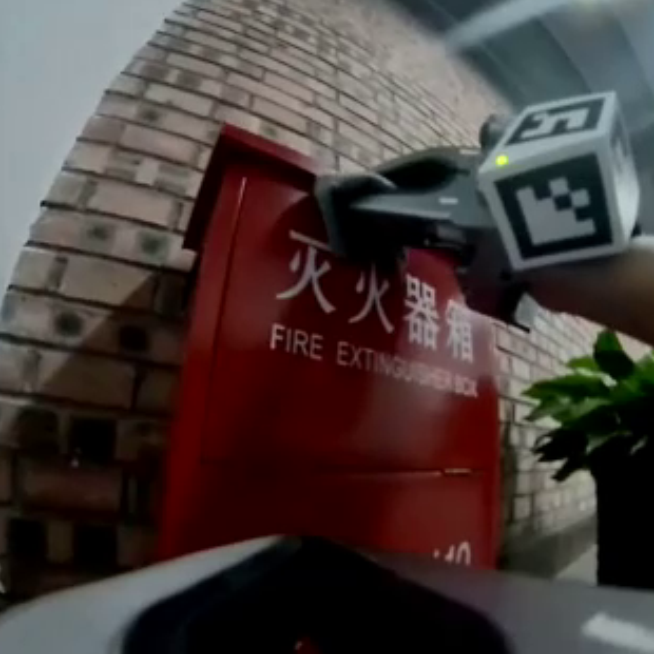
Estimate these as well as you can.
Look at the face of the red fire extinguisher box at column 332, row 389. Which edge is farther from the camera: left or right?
Right
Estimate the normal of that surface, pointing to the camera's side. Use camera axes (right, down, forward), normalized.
[0.54, -0.28, -0.80]
